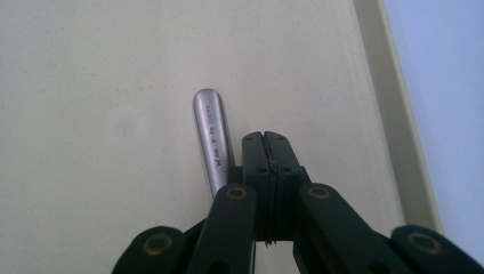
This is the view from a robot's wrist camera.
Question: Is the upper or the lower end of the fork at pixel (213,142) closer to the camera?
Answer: Lower.

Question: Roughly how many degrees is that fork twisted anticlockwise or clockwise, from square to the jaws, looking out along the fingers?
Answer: 12° anticlockwise.

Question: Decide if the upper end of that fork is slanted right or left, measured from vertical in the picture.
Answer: Left.

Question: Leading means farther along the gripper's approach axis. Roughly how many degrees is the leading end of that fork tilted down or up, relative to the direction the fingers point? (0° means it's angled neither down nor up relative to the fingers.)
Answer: 64° up.

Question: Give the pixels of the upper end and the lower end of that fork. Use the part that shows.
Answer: (204,89) and (223,195)

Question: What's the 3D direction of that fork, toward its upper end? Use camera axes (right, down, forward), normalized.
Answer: (-0.19, -0.97, 0.15)

